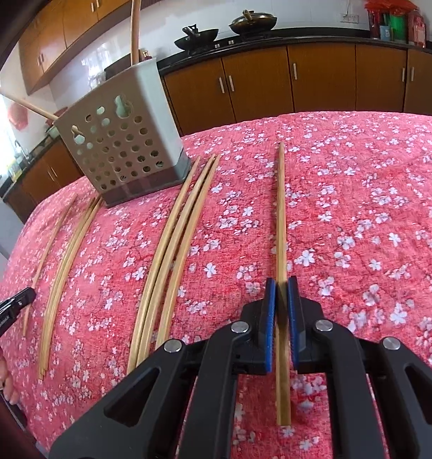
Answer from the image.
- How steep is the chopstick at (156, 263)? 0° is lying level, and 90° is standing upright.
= 2 degrees.
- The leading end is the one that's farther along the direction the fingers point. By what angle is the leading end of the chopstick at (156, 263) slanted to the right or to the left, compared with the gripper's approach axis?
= 0 degrees.
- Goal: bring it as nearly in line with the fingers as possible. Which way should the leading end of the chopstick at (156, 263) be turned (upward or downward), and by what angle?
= Turn it downward by 36 degrees.
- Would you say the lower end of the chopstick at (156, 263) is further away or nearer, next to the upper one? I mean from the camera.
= Nearer.
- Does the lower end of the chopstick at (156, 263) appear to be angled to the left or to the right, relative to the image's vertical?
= To the left.
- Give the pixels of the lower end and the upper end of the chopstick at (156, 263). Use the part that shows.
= (131, 375) and (201, 157)
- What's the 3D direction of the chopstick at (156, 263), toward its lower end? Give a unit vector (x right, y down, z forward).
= [-0.19, 0.77, -0.61]
